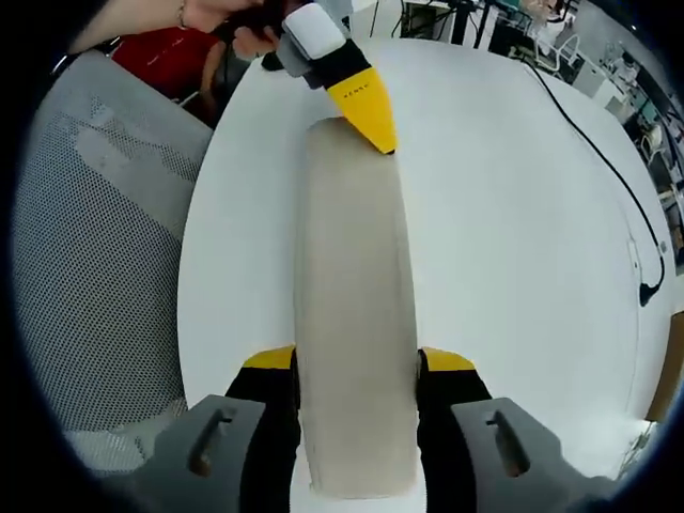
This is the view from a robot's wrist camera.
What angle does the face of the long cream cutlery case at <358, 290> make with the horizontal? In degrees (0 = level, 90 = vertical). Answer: 6 degrees
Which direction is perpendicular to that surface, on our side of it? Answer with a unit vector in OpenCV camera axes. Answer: (-0.02, -0.27, -0.96)
